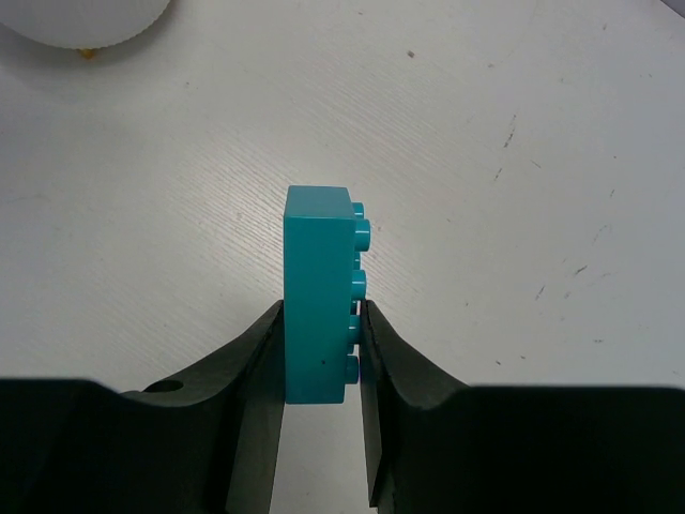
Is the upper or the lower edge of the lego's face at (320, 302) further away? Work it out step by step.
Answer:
Normal (right, down, forward): [0.07, 0.37, -0.93]
Result: the lower edge
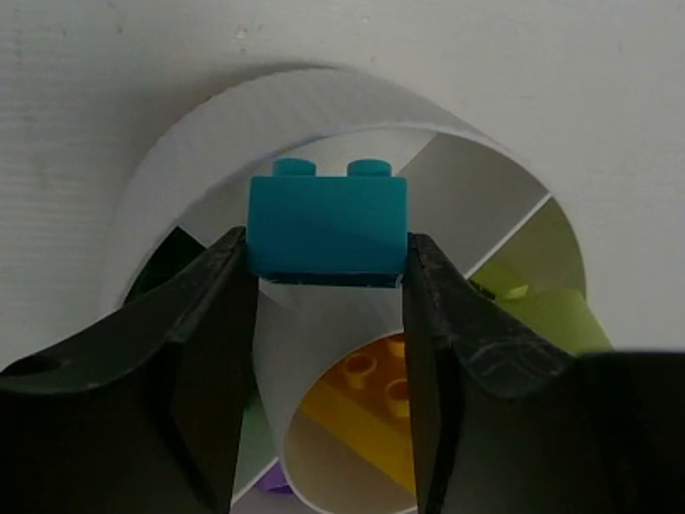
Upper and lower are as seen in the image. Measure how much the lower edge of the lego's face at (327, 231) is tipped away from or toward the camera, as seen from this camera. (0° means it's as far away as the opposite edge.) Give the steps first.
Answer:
Normal (right, down, forward): [-0.04, -0.09, -1.00]
Result: 7 degrees toward the camera
